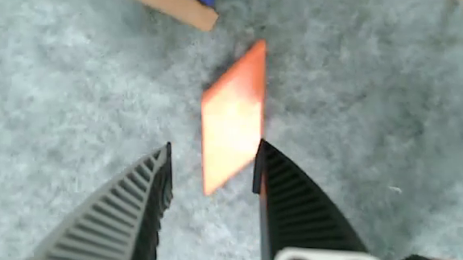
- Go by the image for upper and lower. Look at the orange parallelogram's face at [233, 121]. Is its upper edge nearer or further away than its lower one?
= Nearer.
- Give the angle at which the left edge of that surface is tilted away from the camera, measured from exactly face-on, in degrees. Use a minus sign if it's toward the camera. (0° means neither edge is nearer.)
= -5
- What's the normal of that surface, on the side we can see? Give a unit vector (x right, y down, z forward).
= x=0.07, y=0.45, z=-0.89
